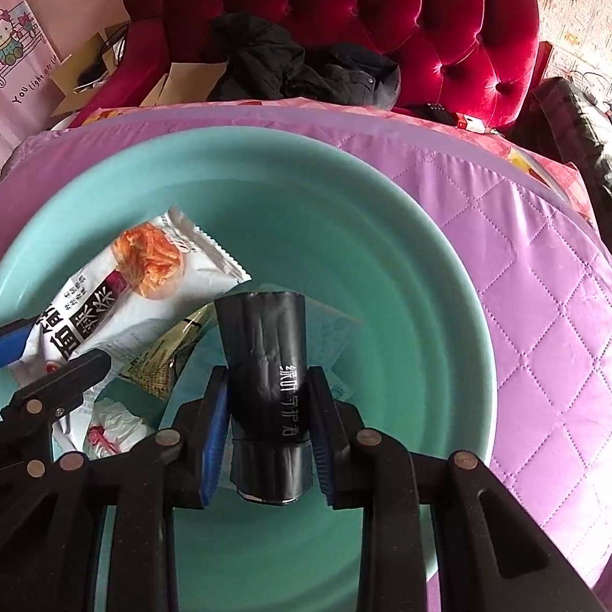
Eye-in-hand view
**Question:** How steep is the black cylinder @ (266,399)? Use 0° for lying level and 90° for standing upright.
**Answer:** 17°

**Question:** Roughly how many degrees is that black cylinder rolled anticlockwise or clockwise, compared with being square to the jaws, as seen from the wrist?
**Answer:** 5° anticlockwise

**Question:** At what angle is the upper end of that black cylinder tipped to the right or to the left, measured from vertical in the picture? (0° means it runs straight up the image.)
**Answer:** 5° left

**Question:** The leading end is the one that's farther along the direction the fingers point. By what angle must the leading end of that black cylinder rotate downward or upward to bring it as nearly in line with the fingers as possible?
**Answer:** turn it 69° down

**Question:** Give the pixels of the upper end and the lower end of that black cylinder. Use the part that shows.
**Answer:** (257,292) and (276,504)

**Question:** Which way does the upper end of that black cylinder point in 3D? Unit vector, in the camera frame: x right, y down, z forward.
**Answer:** x=-0.09, y=-0.99, z=0.05

